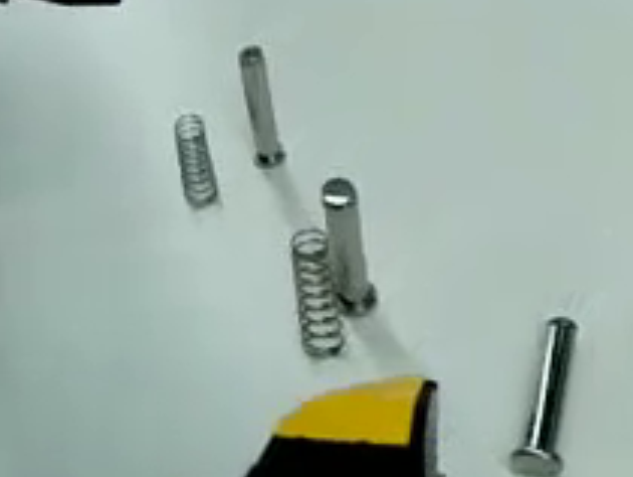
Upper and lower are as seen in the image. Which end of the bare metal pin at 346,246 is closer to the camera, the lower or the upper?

Upper.

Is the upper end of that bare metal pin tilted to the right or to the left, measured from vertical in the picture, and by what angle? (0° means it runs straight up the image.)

Left by 9°.

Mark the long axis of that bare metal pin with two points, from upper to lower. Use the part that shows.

336,178 and 357,313

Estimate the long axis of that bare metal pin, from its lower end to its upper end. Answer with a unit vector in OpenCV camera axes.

x=-0.12, y=-0.66, z=-0.74

